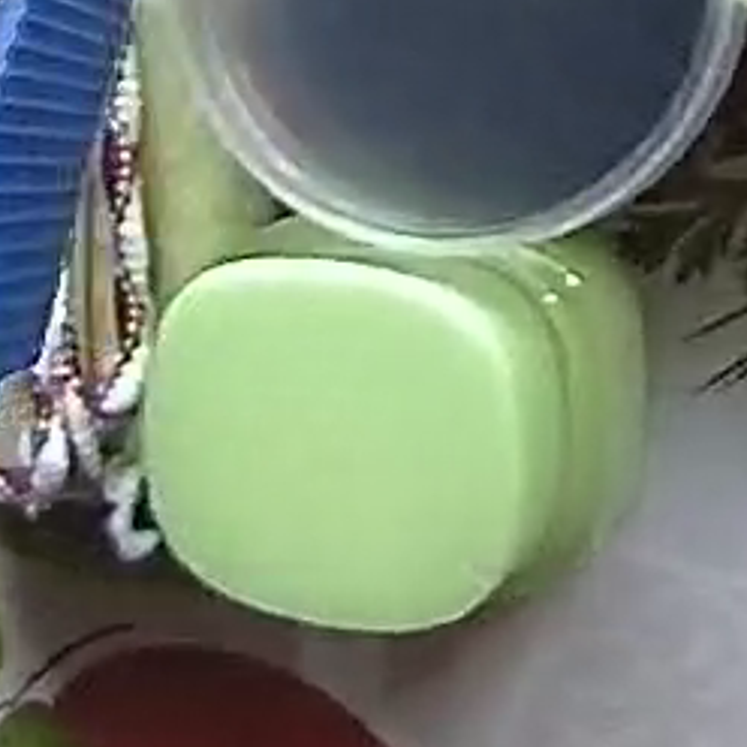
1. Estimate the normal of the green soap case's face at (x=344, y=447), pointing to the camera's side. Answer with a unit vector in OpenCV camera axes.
[-0.36, 0.19, -0.91]
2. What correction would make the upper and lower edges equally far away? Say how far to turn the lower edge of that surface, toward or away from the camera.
Turn it 14 degrees toward the camera.
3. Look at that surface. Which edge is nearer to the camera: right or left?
Right.
